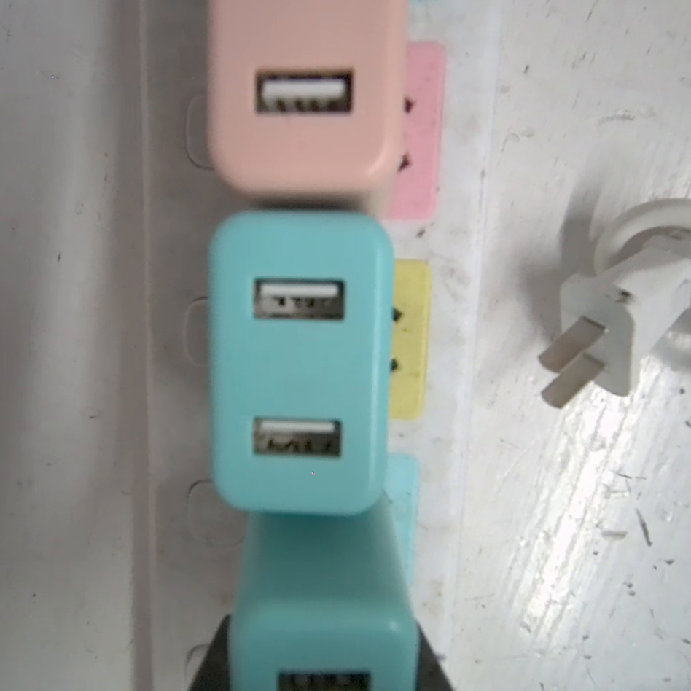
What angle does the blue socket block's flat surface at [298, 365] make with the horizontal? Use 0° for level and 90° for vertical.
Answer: 1 degree
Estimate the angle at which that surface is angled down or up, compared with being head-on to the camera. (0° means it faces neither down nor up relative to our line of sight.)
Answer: 9 degrees down
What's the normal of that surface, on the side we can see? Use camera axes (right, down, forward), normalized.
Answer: [-0.02, 0.12, -0.99]
